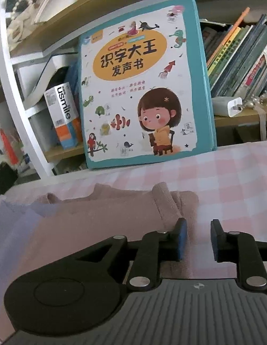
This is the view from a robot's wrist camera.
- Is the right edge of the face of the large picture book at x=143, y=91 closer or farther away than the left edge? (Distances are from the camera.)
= Closer.
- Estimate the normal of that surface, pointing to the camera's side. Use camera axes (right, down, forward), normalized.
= x=-0.47, y=0.23, z=-0.85
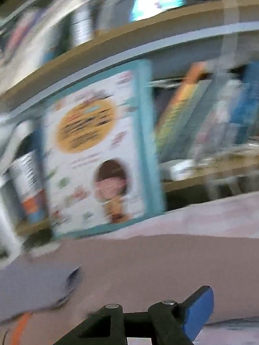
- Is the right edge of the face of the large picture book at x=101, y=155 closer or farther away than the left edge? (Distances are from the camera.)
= Closer.
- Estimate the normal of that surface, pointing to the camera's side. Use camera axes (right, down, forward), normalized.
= x=-0.44, y=-0.04, z=-0.90
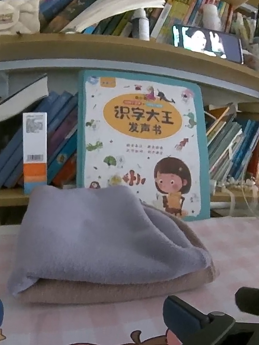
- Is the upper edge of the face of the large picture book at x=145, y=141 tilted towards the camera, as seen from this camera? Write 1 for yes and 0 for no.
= 0
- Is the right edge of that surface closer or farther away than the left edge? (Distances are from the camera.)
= Farther away.
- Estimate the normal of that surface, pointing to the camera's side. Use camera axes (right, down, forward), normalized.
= x=0.22, y=-0.18, z=-0.96
